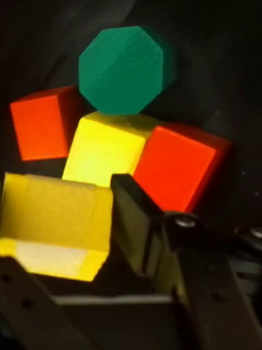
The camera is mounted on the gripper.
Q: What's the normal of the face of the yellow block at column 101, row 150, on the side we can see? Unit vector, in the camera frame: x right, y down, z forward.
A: x=-0.25, y=0.37, z=-0.90
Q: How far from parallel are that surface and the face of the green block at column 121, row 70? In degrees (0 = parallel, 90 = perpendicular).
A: 3 deg
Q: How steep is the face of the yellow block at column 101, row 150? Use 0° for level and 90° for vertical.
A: 3 deg
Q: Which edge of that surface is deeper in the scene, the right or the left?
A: Left
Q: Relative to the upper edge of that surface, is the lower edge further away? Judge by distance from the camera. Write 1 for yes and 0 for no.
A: 1
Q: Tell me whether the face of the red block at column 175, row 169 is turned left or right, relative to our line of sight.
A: Left
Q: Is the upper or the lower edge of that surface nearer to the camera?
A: Upper
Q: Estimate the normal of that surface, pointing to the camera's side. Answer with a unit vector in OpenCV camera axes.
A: x=-0.34, y=0.27, z=-0.90
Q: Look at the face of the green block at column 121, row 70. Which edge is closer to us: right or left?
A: Right
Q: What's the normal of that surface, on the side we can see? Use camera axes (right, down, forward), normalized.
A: x=-0.24, y=0.32, z=-0.92
